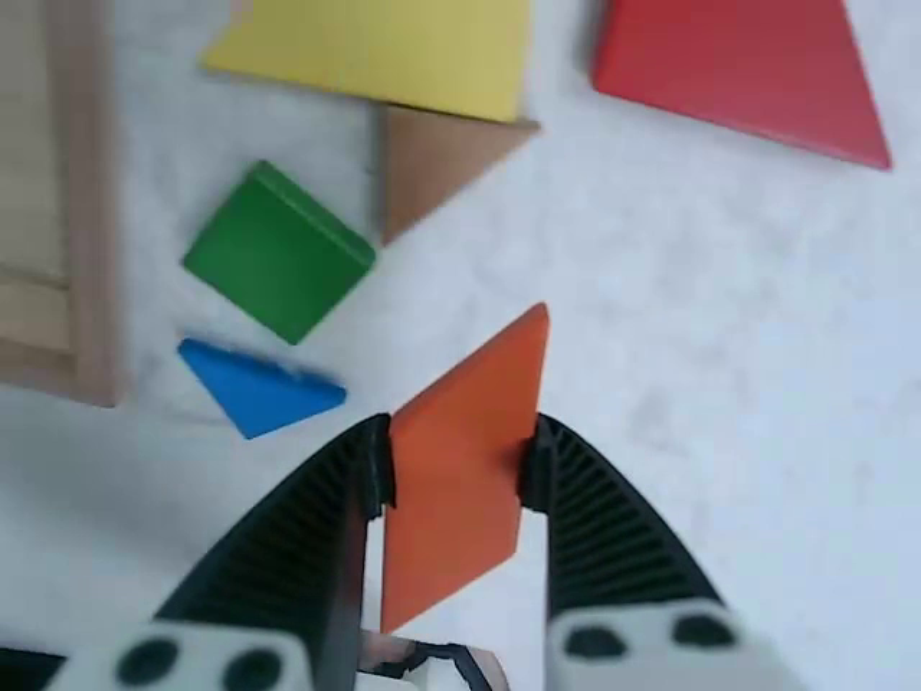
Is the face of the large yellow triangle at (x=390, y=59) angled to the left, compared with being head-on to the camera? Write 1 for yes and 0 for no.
1
